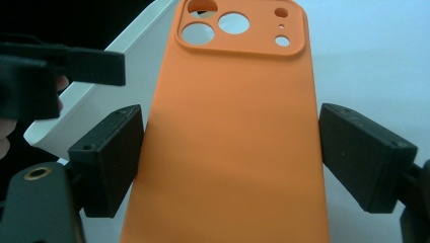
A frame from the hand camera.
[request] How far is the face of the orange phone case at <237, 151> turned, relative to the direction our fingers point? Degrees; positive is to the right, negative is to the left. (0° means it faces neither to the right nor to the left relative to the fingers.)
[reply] 1
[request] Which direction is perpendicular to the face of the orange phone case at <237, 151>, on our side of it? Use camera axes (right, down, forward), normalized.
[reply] (0.02, -0.26, -0.96)
